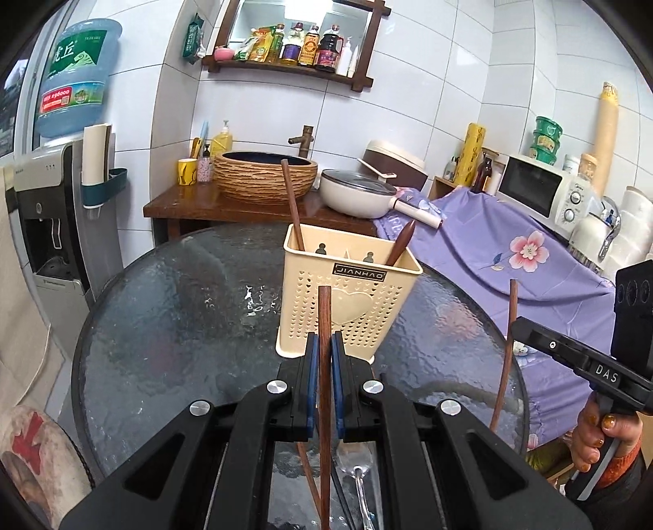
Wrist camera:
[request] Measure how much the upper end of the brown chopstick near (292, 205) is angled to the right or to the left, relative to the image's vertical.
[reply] To the left by 11 degrees.
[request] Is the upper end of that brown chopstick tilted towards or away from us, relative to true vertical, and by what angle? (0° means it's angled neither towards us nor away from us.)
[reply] Away from us by 20 degrees.
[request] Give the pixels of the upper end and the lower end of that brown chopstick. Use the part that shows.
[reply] (284, 159) and (301, 251)
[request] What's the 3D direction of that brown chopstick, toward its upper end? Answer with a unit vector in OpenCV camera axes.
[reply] (-0.18, -0.96, -0.21)
